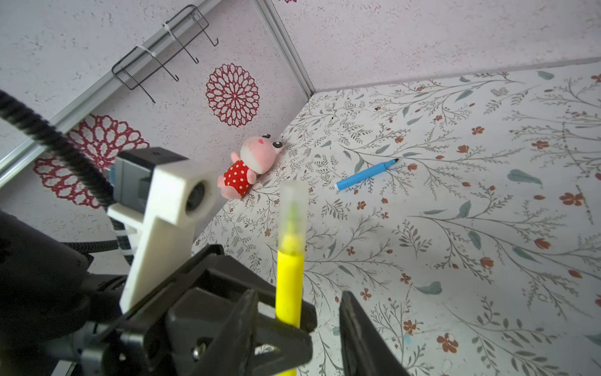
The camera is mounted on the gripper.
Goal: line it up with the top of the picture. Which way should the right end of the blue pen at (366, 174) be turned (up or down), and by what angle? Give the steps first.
Ends: right (398, 159); left (337, 187)
Result: turn it 25° down
